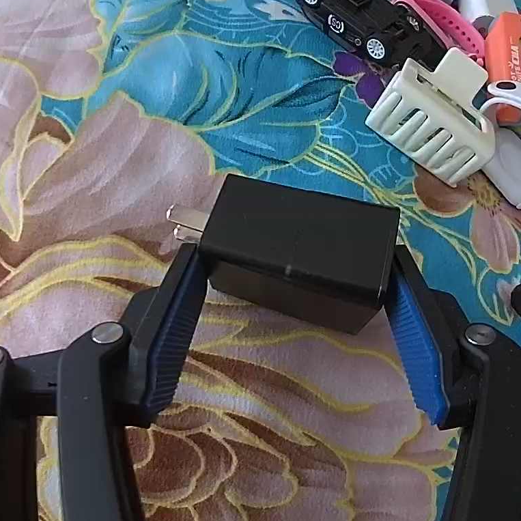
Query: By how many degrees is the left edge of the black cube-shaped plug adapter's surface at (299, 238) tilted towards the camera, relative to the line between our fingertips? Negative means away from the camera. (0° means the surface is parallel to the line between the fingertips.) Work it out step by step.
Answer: Normal (right, down, forward): [0.00, -0.44, -0.90]
Line between the fingertips: [1.00, 0.01, -0.05]
Result: 2
